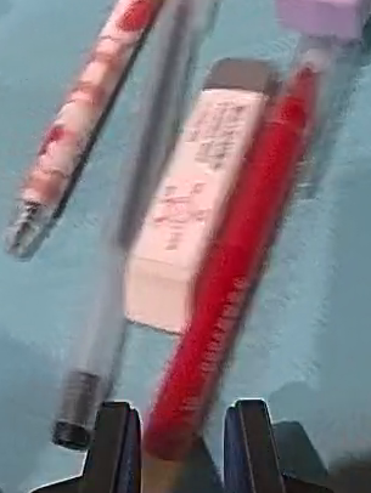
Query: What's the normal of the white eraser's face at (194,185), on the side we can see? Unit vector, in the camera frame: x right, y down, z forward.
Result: (-0.36, -0.46, -0.81)
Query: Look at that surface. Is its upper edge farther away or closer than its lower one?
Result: farther away
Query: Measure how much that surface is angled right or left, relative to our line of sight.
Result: 24° left
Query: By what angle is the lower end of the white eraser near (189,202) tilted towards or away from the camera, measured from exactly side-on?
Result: 22° towards
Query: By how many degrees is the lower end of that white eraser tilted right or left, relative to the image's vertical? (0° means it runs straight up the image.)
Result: 22° left
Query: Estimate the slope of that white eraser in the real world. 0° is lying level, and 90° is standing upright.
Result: 2°
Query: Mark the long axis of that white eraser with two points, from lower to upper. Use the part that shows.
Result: (139,325) and (239,78)
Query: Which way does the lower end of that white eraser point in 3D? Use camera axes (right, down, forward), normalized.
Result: (-0.35, 0.88, -0.31)
